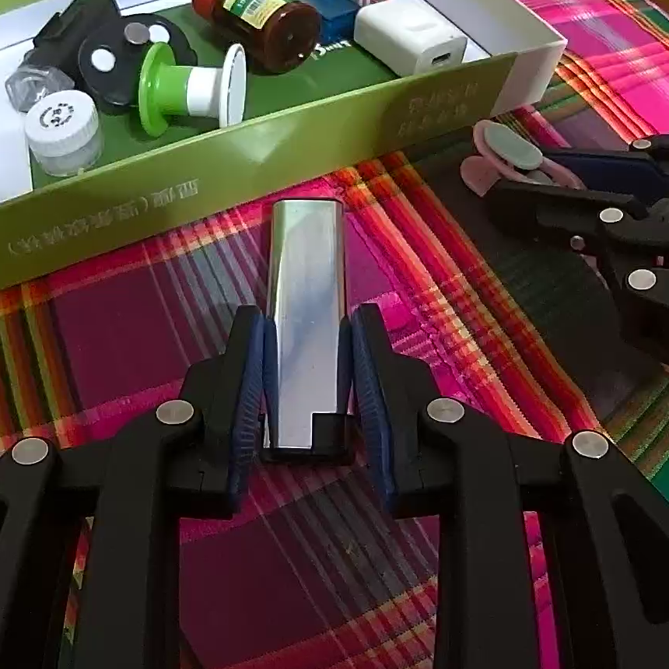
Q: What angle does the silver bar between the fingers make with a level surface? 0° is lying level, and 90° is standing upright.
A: 0 degrees
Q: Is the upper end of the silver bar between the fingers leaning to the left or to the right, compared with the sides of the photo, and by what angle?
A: To the left by 2 degrees
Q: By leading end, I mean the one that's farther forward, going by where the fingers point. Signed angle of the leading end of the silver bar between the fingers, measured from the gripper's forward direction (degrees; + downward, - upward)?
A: -37
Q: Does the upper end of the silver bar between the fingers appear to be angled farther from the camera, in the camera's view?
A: Yep
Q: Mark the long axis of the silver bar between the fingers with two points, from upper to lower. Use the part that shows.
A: (304, 198) and (315, 464)
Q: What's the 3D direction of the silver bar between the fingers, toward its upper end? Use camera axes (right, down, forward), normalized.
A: x=-0.06, y=-0.93, z=0.35
